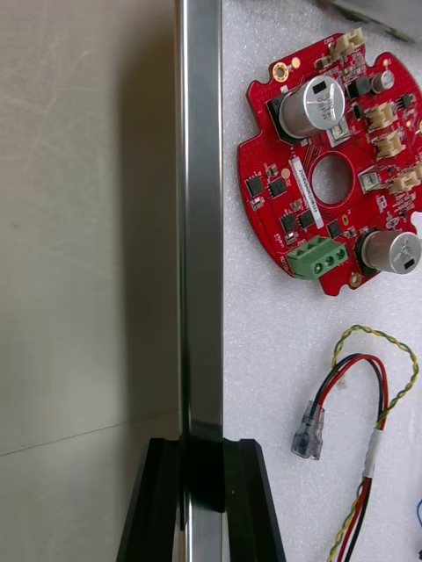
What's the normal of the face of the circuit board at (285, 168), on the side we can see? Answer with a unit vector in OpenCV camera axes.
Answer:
x=0.35, y=0.14, z=-0.92
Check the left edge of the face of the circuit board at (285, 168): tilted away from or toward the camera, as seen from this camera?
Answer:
Toward the camera
